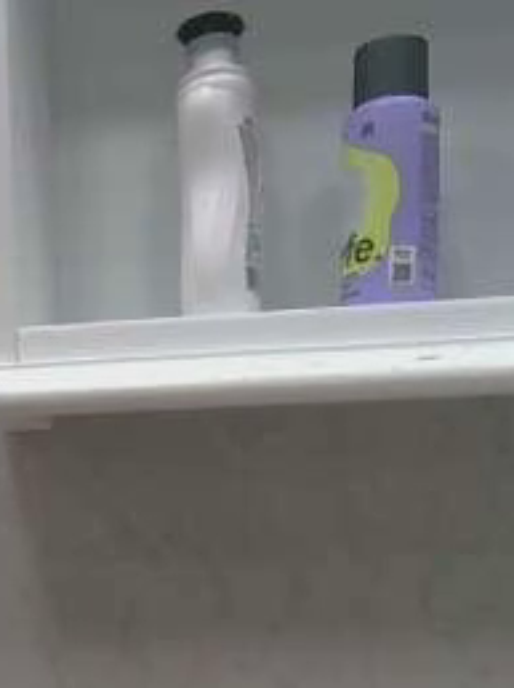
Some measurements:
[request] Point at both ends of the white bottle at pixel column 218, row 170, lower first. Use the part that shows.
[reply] column 223, row 312 and column 212, row 13
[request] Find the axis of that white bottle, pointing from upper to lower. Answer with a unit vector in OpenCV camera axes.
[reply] [0.06, 0.98, -0.21]
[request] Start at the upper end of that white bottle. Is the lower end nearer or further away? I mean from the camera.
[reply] nearer
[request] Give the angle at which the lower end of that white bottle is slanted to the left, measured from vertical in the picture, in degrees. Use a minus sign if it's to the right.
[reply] -2
